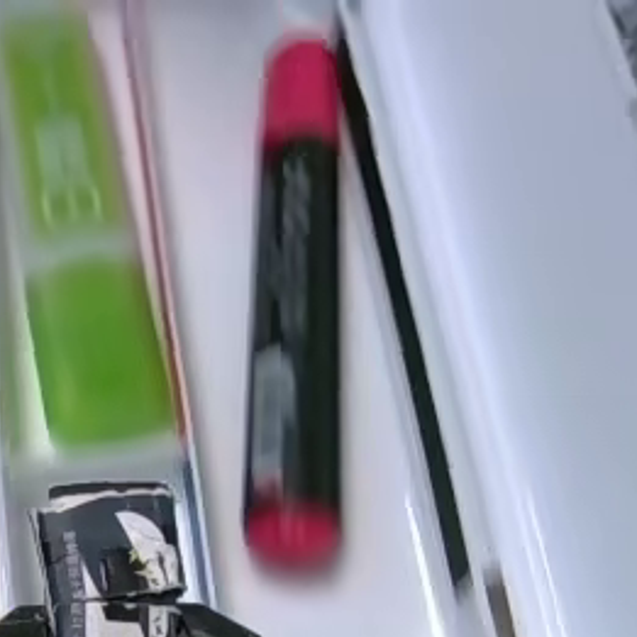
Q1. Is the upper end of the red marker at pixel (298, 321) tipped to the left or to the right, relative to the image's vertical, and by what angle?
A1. 2° right

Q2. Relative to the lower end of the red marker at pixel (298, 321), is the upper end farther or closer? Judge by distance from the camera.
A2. farther

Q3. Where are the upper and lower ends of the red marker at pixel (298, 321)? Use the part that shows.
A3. (307, 40) and (289, 569)

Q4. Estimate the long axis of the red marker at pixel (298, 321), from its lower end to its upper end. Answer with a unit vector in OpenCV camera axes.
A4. [0.00, -0.83, 0.56]

